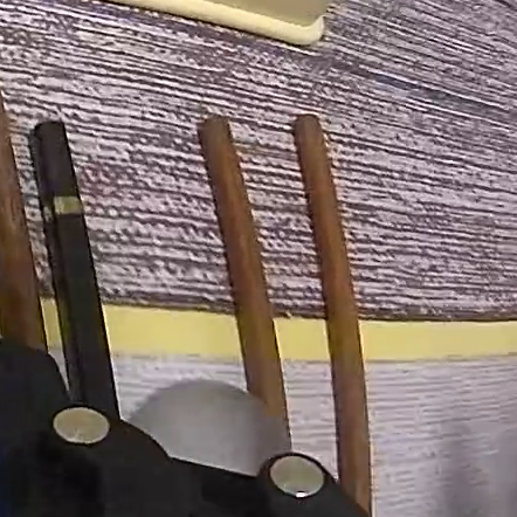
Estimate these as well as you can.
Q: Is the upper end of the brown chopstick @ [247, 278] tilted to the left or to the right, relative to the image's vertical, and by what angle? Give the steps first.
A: Ends: upper [210, 116]; lower [271, 440]
Result: 11° left
